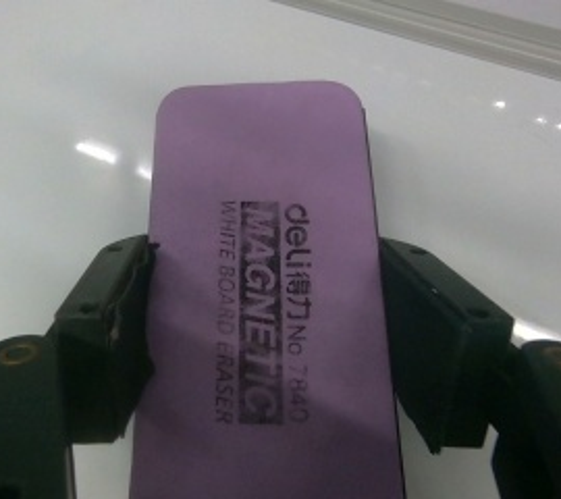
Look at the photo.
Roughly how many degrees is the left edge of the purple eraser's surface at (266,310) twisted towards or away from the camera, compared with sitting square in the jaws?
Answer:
5 deg away
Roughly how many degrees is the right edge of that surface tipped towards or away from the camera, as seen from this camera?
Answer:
1 deg away
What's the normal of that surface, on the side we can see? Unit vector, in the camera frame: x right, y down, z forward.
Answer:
x=0.05, y=-0.25, z=-0.97
